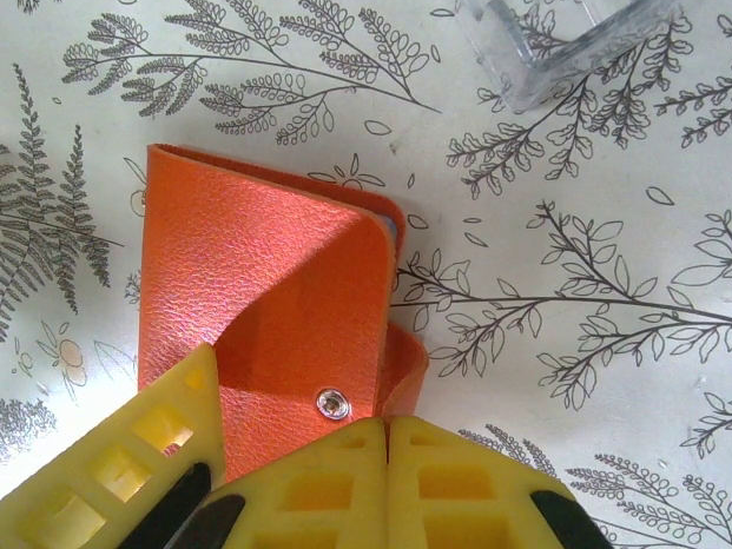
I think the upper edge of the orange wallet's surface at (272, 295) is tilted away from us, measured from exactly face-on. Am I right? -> no
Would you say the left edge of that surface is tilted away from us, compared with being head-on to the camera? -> yes
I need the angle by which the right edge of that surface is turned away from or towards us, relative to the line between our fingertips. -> towards us by 25°
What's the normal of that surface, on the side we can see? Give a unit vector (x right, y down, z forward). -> (-0.44, 0.23, -0.87)
